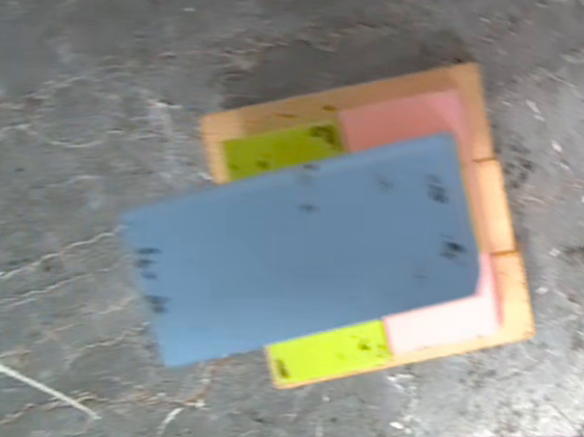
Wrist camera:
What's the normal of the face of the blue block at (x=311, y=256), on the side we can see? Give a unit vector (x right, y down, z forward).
[-0.32, 0.21, -0.92]
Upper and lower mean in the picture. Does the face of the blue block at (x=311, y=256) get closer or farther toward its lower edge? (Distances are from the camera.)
farther
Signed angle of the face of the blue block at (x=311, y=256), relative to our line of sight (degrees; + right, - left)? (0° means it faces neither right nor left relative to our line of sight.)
-18
